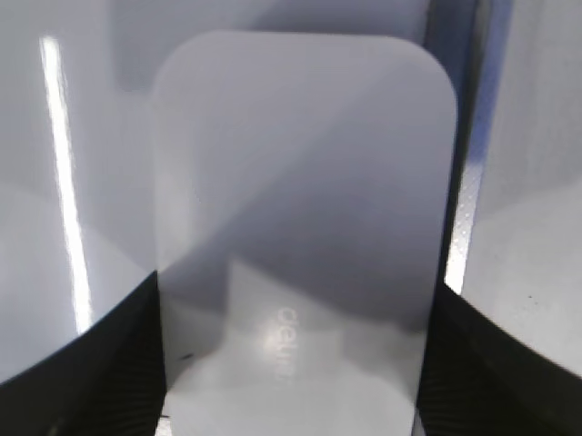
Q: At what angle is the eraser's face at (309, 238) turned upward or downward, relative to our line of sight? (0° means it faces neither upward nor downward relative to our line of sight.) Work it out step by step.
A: Normal (right, down, forward): [-0.02, 0.30, -0.95]
Result: 20° down
